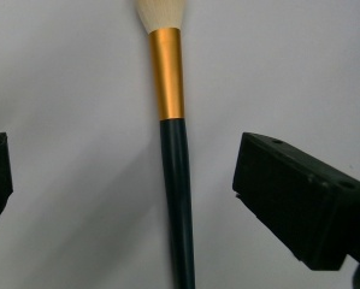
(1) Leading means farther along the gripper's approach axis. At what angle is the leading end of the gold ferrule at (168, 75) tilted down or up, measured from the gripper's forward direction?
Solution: 69 degrees up
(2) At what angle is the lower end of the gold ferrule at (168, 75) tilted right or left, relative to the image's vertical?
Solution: 6 degrees right
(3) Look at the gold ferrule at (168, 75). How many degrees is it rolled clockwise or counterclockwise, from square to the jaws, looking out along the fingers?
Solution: 5 degrees counterclockwise
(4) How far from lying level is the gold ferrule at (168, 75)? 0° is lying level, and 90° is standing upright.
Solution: 1 degree
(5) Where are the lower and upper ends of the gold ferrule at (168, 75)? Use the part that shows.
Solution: (172, 118) and (163, 28)
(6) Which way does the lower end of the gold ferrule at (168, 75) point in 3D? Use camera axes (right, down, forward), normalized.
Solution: [0.09, 1.00, -0.03]
